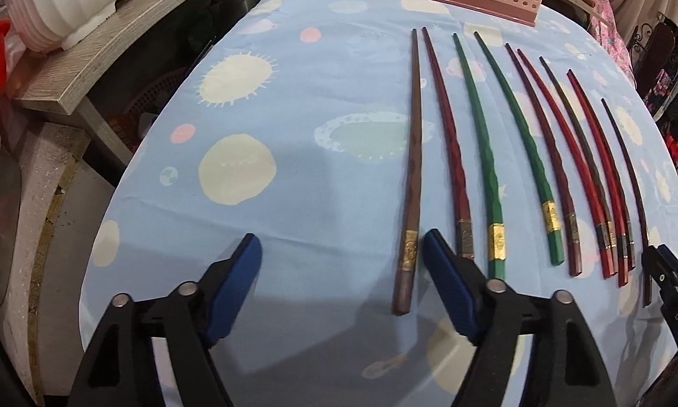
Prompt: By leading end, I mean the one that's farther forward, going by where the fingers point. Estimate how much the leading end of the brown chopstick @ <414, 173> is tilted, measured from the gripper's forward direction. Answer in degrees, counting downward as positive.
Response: -42

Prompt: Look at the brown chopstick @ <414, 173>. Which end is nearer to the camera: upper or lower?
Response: the lower end

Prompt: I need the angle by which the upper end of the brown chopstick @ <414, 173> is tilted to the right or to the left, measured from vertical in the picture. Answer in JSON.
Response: {"direction": "right", "degrees": 3}

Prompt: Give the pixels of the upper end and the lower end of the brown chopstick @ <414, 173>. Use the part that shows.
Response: <413, 29> and <399, 315>

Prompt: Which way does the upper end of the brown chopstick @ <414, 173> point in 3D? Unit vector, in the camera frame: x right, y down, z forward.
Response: (0.20, -0.89, 0.41)

